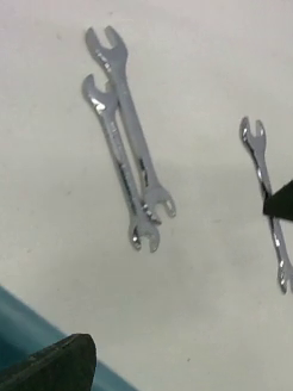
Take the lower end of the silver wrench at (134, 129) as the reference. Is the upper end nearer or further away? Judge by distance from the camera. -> Further away.
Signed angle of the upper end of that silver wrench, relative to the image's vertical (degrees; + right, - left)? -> -17
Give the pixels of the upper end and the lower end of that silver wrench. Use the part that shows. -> (102, 25) and (162, 220)
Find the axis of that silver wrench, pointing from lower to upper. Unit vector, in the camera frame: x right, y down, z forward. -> (-0.28, -0.94, 0.22)
